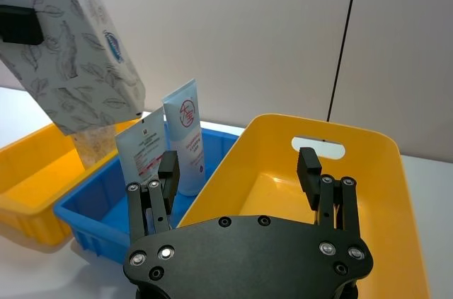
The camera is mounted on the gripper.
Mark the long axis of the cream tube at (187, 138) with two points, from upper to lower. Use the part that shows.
(179, 80) and (196, 195)
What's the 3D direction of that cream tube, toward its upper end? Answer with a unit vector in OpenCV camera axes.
x=-0.08, y=-0.87, z=-0.49
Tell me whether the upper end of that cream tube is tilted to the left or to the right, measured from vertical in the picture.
Left.
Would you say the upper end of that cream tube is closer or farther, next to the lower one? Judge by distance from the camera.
Closer.
